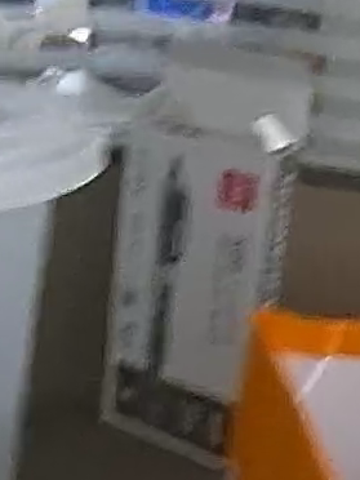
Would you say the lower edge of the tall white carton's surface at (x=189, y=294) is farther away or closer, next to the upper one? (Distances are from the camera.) Farther away
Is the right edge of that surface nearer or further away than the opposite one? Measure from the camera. Nearer
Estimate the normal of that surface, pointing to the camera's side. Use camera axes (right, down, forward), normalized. (-0.58, 0.18, -0.79)
